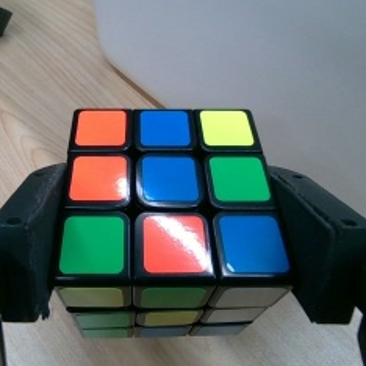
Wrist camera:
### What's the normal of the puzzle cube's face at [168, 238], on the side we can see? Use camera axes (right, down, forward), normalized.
(0.11, -0.55, -0.83)

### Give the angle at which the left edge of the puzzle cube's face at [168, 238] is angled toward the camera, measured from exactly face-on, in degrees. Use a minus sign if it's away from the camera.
5

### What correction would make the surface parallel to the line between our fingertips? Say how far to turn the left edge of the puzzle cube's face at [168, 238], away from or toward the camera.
turn it toward the camera by 1 degree

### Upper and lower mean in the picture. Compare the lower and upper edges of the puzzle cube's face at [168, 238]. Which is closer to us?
lower

